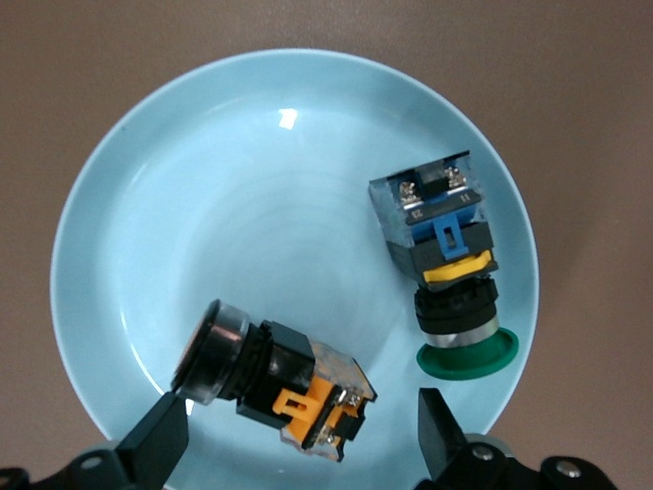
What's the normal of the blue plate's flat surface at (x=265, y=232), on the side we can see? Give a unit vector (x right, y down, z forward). x=0.04, y=0.13, z=-0.99
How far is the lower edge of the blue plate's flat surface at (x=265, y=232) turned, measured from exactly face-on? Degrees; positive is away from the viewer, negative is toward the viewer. 6
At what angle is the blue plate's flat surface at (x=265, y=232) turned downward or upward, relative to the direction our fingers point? downward by 3°
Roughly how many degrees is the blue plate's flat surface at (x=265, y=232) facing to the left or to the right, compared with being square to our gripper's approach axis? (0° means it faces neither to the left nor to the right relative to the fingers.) to the right by 3°
